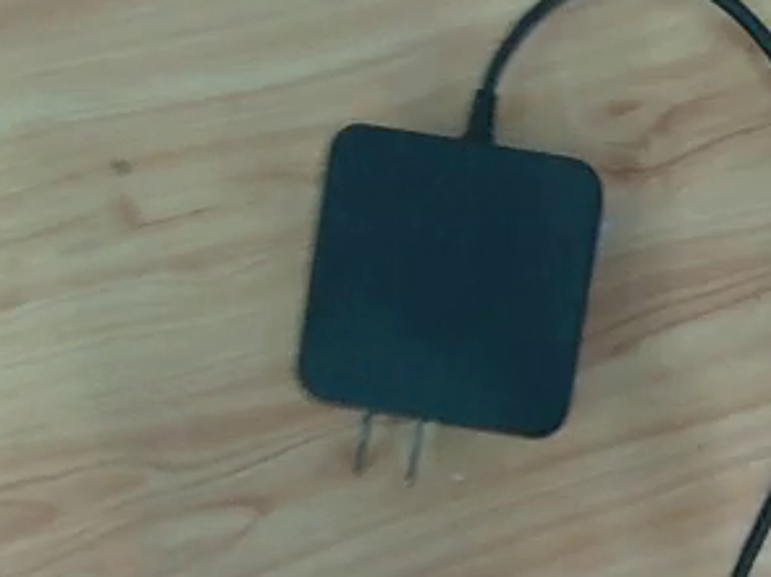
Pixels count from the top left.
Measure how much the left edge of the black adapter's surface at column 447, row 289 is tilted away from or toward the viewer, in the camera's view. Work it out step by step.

Normal (right, down, forward): (-0.18, -0.12, -0.98)
Result: 8 degrees away

